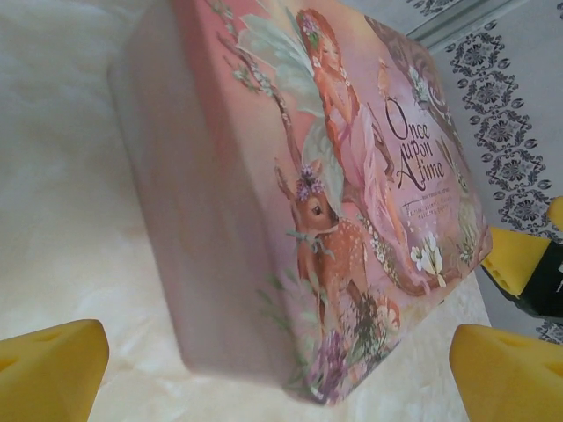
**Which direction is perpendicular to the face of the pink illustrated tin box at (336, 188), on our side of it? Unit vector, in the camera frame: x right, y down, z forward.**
[0.69, -0.23, -0.68]

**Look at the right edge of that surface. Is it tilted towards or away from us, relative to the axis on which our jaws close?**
Away

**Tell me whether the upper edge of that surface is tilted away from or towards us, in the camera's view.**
Away

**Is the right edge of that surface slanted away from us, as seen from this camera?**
Yep

